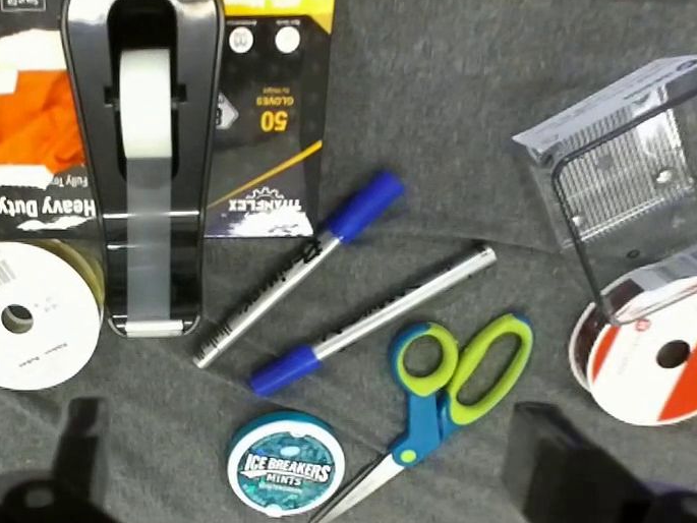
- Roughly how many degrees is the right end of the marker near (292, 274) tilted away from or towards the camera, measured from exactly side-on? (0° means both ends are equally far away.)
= Towards by 12°
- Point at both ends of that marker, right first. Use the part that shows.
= (396, 177) and (196, 364)
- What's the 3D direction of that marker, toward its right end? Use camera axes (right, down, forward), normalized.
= x=0.73, y=-0.67, z=-0.14
